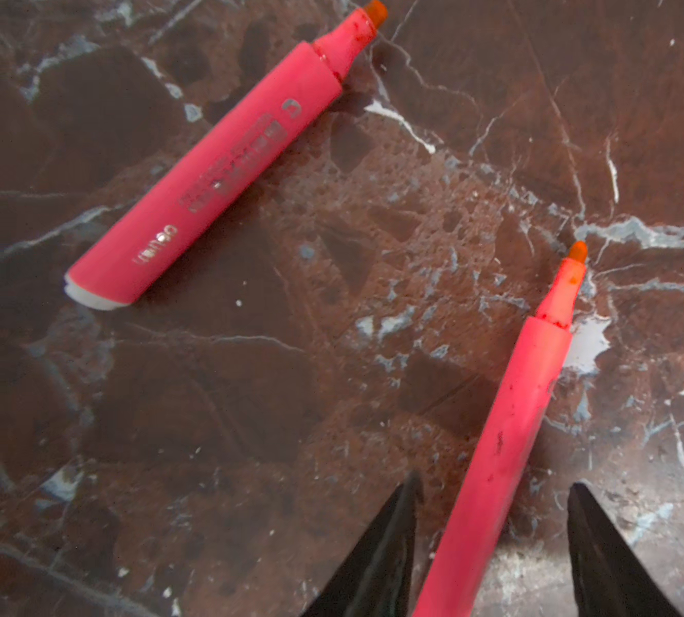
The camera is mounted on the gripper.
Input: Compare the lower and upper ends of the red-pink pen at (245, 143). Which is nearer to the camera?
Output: Upper.
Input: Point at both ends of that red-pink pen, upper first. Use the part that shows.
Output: (383, 4) and (84, 305)
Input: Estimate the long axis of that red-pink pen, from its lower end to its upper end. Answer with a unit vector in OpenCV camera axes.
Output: (0.66, -0.71, -0.25)
